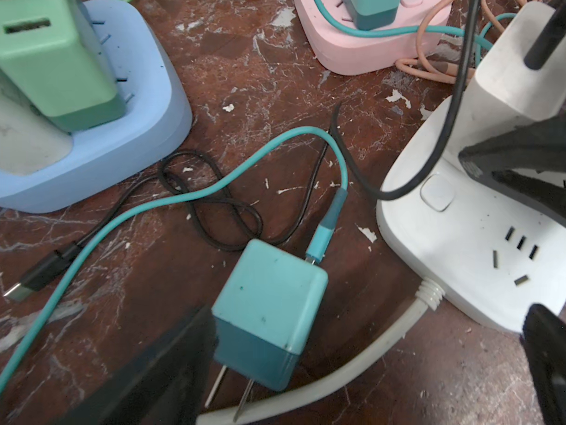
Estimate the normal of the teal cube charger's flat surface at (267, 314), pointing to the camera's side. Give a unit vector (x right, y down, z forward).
[-0.13, -0.29, -0.95]
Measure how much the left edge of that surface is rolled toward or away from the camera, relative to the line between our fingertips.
6° toward the camera
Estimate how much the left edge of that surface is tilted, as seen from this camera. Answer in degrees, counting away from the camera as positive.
9
